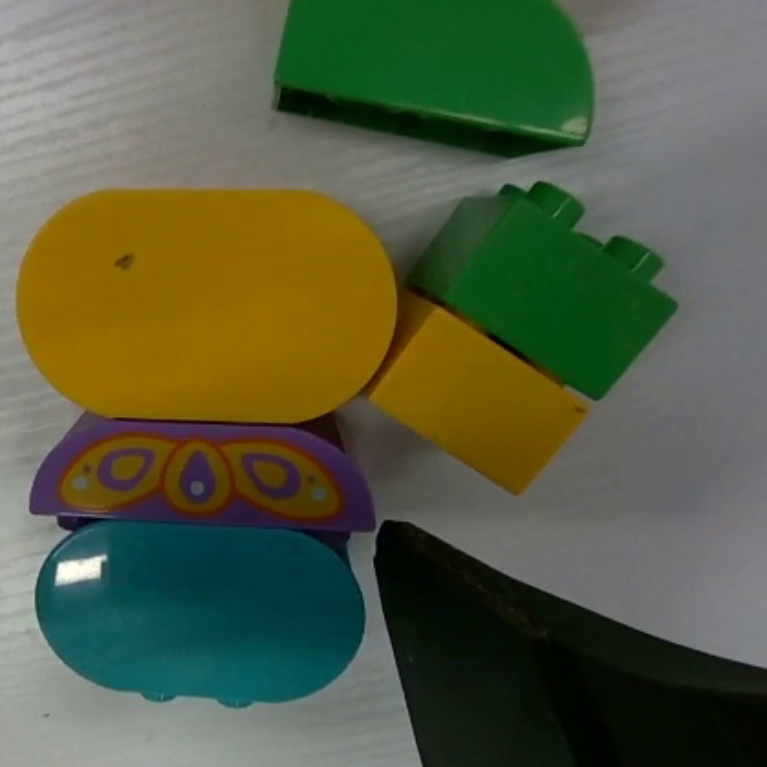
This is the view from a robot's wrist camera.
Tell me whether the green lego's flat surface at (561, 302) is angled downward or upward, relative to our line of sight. Down.
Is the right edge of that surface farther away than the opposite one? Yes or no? Yes.
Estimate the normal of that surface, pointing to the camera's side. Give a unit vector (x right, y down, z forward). x=0.16, y=0.22, z=-0.96
